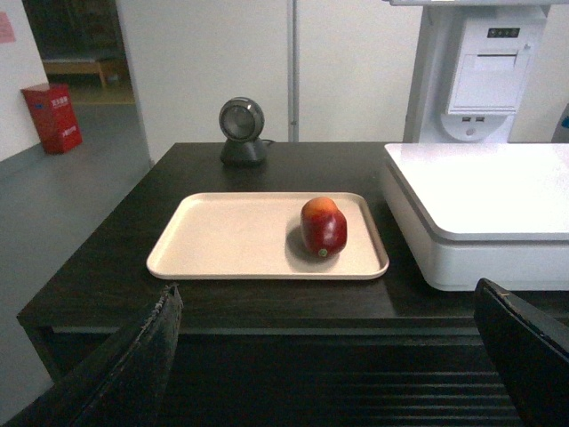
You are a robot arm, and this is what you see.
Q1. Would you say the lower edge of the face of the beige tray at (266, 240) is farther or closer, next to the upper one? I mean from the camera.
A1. Closer.

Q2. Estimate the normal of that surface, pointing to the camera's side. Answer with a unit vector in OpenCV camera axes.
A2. [-0.03, -0.88, -0.48]

